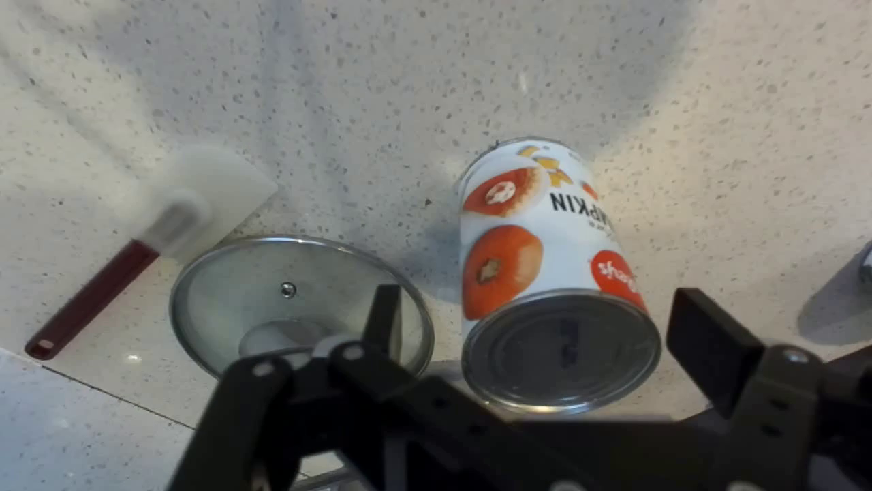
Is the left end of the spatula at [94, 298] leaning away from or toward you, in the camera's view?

Away

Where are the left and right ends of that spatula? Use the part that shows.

[32, 357] and [148, 245]

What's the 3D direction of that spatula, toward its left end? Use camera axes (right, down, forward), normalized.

x=-0.76, y=0.50, z=0.41

